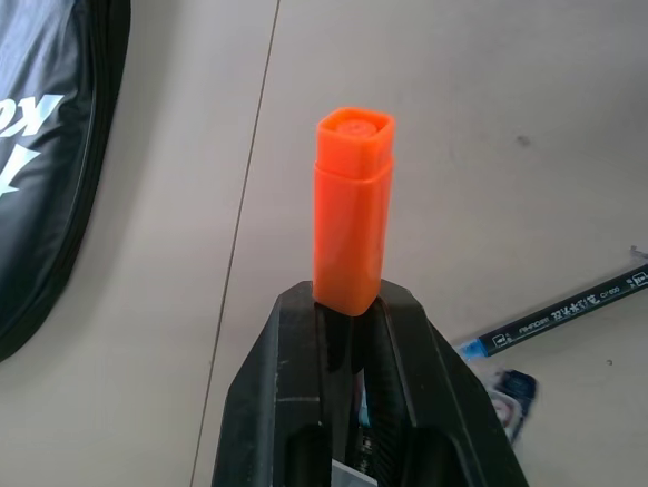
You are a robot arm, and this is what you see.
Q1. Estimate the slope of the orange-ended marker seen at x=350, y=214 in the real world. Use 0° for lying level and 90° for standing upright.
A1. 42 degrees

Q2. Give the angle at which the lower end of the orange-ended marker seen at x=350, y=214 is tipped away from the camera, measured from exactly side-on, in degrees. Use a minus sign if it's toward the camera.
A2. 23

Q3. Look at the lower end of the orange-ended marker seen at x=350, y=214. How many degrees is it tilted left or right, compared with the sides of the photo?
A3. 5 degrees left

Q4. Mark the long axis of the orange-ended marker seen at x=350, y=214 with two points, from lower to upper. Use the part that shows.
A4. x=341, y=315 and x=360, y=108

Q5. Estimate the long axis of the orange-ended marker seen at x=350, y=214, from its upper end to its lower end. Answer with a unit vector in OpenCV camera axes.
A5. x=-0.05, y=0.90, z=0.43

